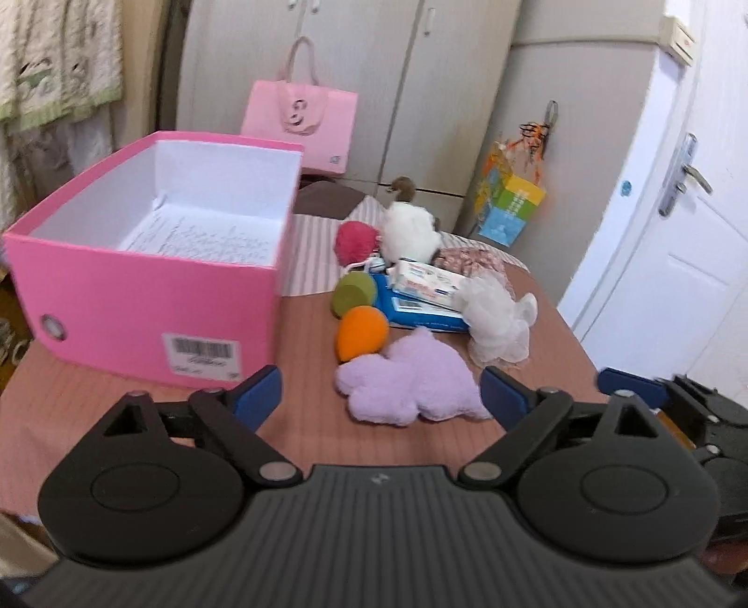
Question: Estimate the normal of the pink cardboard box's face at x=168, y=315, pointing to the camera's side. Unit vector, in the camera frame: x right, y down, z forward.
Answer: (0.11, 0.63, -0.77)

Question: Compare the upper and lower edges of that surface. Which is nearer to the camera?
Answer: The upper edge.

